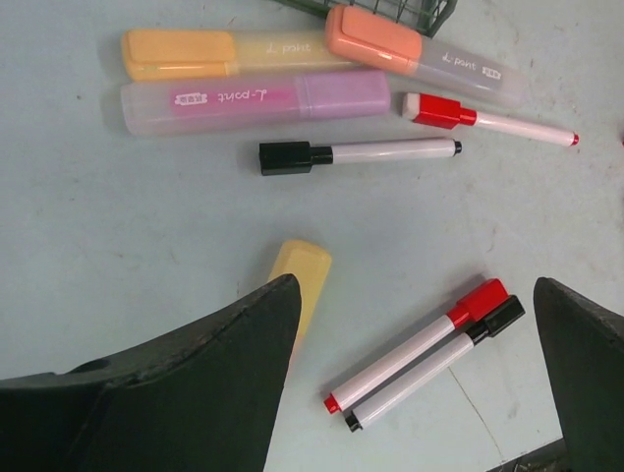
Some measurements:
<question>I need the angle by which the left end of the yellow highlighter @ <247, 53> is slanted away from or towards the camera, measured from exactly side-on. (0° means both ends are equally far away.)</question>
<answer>Towards by 5°</answer>
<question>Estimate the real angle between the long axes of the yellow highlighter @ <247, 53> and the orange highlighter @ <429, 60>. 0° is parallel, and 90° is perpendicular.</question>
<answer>18°</answer>
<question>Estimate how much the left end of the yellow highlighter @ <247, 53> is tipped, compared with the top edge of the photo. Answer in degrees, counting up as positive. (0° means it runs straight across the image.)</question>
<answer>-2</answer>
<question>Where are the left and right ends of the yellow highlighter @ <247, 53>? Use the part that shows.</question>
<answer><122, 57> and <354, 49></answer>
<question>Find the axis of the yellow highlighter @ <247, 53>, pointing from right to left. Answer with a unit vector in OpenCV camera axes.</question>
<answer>[-0.97, 0.20, -0.14]</answer>
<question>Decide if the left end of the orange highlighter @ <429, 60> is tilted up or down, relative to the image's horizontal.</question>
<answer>Up</answer>
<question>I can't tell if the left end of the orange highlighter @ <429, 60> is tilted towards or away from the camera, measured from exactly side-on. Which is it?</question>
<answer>Towards</answer>
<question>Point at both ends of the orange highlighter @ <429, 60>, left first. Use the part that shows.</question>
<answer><326, 24> and <527, 95></answer>
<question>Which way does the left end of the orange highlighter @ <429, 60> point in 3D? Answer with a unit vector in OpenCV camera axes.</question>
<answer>[-0.96, -0.09, -0.28]</answer>
